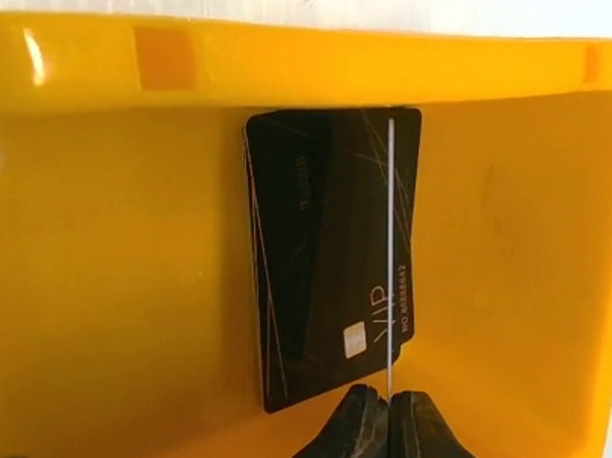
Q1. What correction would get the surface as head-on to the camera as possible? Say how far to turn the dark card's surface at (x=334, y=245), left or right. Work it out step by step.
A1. Normal (right, down, forward): (0.53, 0.23, -0.82)
Result: turn it left by 36°

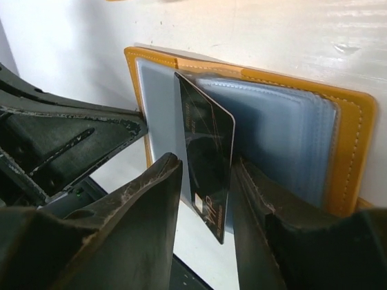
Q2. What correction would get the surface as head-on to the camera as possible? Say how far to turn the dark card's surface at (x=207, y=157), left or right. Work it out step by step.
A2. Normal (right, down, forward): (-0.83, 0.26, -0.50)
Result: turn it right by 57°

